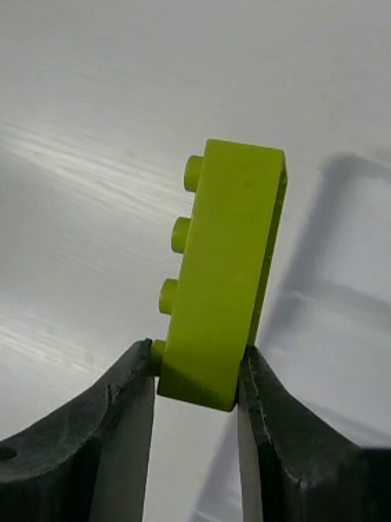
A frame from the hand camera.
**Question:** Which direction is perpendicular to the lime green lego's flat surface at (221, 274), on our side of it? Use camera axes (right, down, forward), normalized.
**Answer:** (-0.10, -0.04, -0.99)

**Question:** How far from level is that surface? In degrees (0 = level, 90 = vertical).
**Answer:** 7 degrees

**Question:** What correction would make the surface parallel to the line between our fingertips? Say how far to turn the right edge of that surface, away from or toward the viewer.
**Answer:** Turn it away from the viewer by 3 degrees

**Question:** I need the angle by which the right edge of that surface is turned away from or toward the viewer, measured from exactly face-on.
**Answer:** Toward the viewer by 3 degrees

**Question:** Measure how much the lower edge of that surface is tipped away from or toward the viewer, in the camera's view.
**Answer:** Toward the viewer by 1 degree

